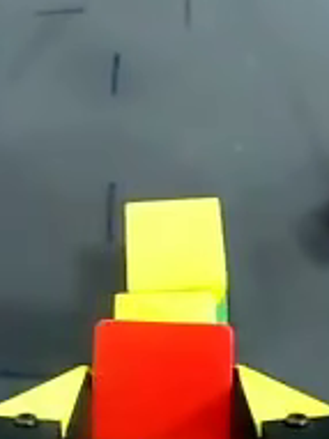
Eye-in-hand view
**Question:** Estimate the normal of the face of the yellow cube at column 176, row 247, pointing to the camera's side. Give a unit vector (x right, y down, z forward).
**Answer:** [0.00, -0.36, -0.93]

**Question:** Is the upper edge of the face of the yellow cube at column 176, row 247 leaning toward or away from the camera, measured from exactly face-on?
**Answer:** away

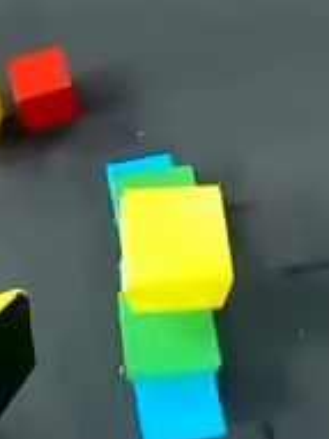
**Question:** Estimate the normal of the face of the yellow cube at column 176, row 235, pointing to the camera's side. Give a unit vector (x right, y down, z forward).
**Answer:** [-0.02, -0.38, -0.93]

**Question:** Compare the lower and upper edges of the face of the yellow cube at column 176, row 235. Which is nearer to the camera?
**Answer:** lower

